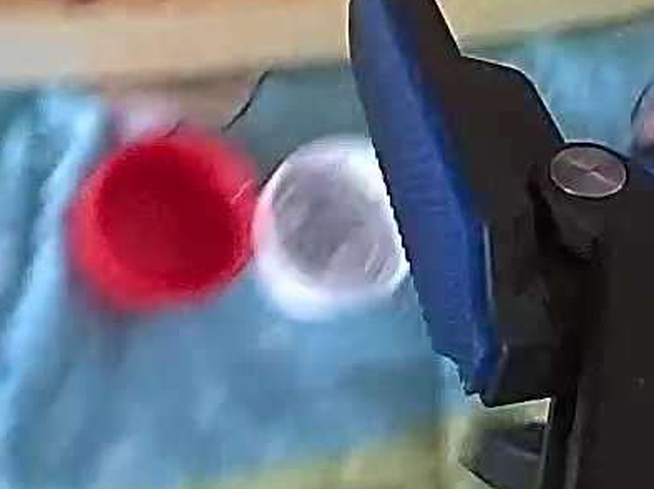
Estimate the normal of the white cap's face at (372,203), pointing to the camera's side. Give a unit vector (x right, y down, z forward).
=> x=0.34, y=-0.10, z=-0.93
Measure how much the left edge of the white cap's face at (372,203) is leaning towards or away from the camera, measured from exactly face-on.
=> Towards by 22°.
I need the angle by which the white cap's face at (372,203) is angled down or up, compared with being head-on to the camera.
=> Up by 9°.
